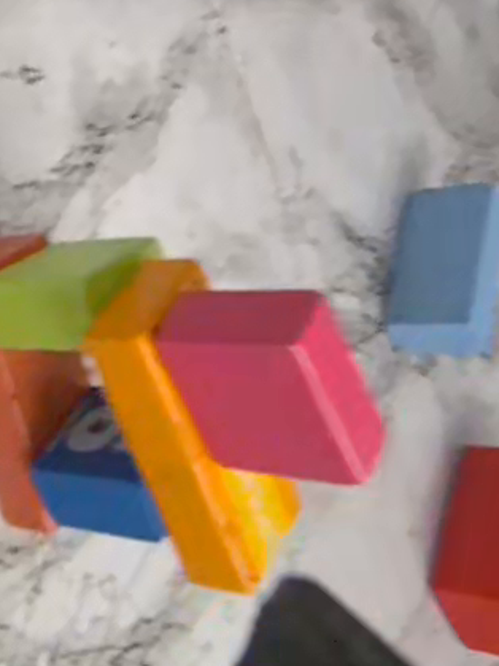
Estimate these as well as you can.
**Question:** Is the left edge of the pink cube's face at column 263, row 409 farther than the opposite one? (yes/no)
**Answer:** yes

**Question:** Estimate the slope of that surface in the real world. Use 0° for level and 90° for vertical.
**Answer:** 90 degrees

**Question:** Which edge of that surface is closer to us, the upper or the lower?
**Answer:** the upper edge

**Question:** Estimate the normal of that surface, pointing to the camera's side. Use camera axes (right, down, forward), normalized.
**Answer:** (-0.38, 0.60, -0.70)

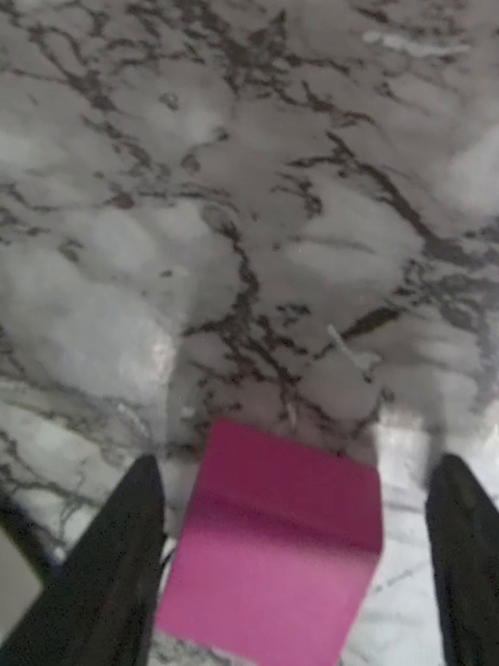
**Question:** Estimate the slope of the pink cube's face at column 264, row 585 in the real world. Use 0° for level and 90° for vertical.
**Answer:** 3 degrees

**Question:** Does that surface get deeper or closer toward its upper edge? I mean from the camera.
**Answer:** closer

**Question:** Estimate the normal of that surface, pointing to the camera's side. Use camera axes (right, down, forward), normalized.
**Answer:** (-0.14, 0.49, -0.86)

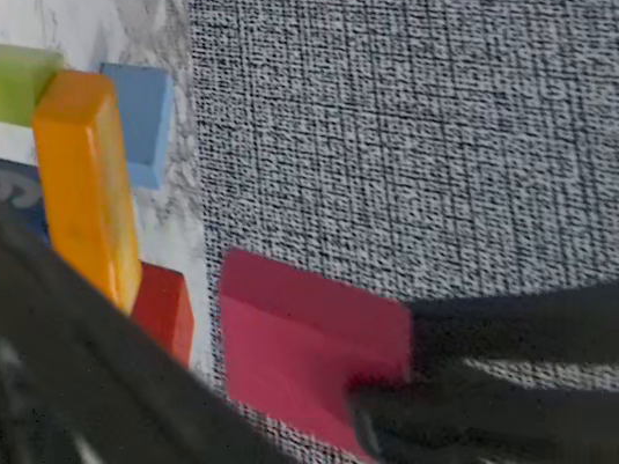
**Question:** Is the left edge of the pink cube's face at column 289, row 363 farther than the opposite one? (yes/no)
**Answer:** yes

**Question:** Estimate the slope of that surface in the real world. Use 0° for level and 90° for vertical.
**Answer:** 86 degrees

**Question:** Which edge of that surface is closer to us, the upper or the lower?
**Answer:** the upper edge

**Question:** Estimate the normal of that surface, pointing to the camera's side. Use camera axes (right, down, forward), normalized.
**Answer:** (-0.19, 0.62, -0.76)

